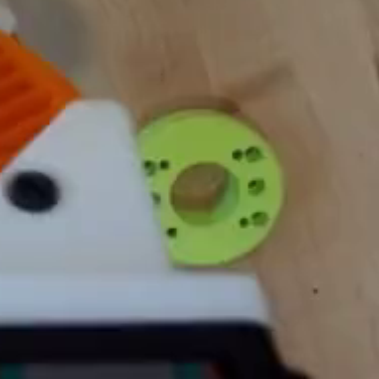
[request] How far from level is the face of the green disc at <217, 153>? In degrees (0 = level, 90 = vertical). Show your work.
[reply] Normal (right, down, forward): [0.28, 0.36, -0.89]
Up: [0.29, 0.37, -0.88]
Result: 1 degree
